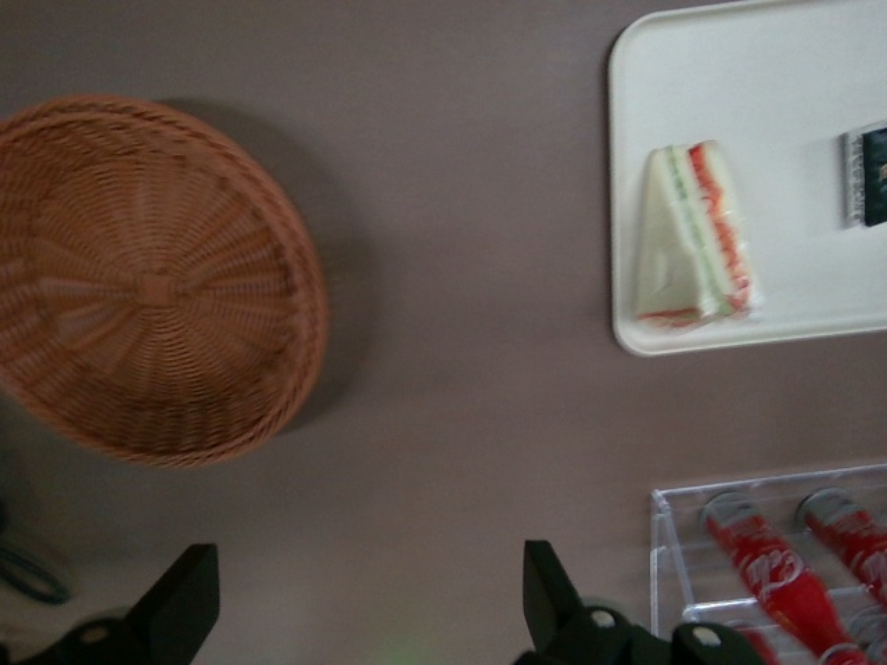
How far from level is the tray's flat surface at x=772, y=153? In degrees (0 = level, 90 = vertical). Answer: 0°
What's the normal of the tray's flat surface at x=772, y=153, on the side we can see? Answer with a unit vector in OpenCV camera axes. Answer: (-0.01, 0.32, -0.95)
